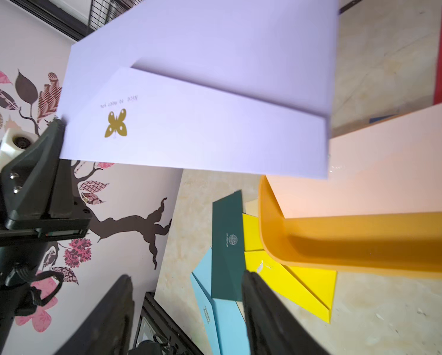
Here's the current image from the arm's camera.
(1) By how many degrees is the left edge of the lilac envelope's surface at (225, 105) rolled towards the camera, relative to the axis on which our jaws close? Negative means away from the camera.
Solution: -34
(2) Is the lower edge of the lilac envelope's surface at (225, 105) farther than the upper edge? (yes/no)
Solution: no
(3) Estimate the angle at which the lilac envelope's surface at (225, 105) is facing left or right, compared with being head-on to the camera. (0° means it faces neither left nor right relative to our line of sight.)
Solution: 27 deg left
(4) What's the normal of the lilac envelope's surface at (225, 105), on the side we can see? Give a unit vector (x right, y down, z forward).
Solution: x=-0.43, y=-0.15, z=-0.89
